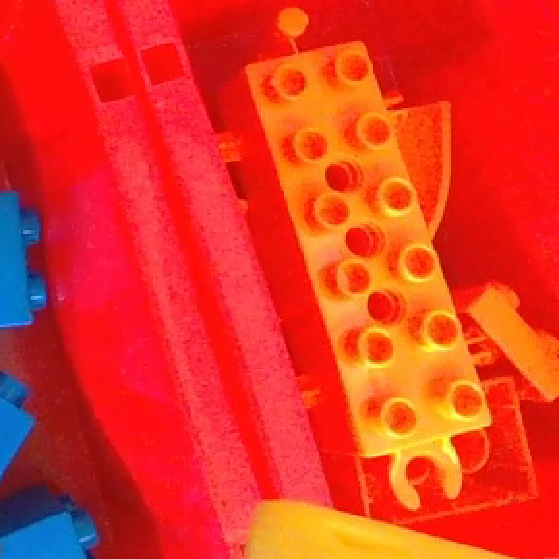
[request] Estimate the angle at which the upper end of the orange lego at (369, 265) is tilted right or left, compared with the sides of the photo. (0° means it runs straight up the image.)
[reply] 18 degrees left
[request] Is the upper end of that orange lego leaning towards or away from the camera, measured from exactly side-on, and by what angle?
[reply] 1 degree away
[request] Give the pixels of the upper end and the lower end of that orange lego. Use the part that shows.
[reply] (297, 45) and (446, 502)
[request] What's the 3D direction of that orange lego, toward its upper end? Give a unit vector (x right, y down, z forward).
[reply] [-0.27, -0.96, 0.02]
